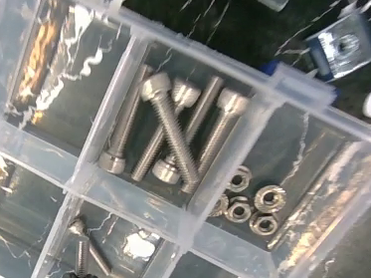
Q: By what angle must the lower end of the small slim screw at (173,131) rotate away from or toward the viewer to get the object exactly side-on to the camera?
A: Turn it 11° toward the viewer.
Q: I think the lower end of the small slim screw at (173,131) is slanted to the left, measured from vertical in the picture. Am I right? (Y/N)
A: N
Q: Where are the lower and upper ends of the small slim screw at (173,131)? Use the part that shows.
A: (193,183) and (151,76)
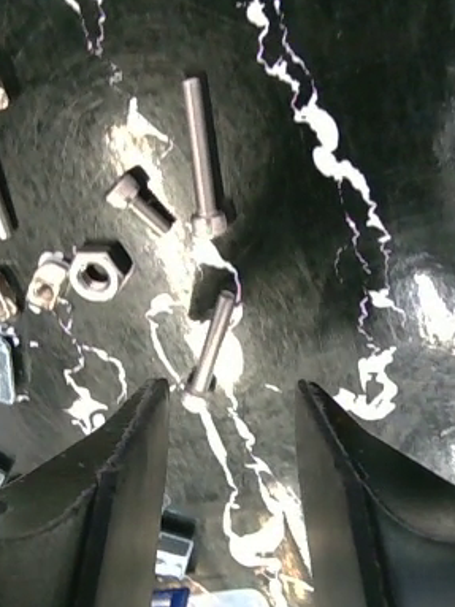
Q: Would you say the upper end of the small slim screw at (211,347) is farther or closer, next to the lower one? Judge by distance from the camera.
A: Closer.
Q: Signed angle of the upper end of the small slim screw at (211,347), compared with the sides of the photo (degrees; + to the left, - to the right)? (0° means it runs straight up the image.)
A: -19
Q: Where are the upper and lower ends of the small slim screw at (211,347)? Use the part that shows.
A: (230,291) and (192,403)
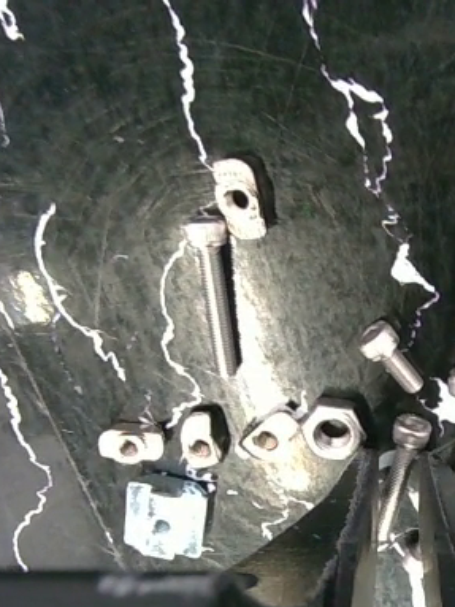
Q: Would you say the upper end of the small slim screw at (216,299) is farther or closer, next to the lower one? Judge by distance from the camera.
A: Closer.
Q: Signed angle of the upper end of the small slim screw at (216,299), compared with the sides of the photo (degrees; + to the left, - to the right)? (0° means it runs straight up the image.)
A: 9
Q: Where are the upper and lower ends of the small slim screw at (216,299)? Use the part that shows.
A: (203,215) and (228,379)
